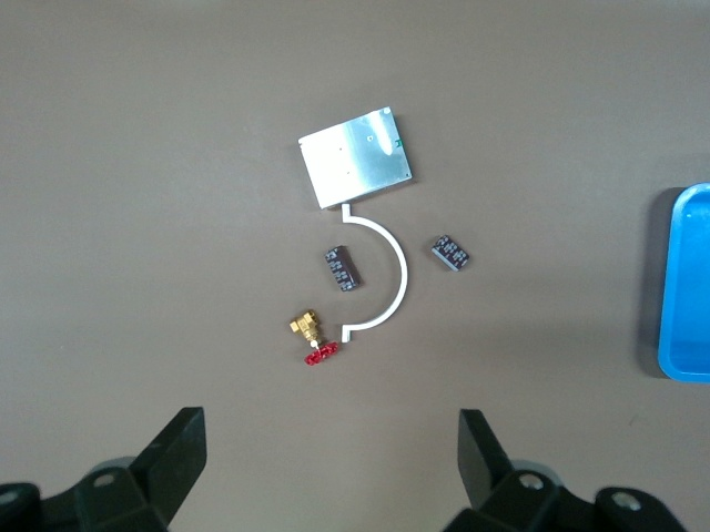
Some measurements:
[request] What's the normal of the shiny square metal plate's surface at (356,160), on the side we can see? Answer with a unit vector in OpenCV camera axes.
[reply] x=-0.11, y=0.11, z=-0.99
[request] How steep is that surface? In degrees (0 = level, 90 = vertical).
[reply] 1°
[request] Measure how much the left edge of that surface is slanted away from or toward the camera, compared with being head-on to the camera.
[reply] away from the camera by 6°
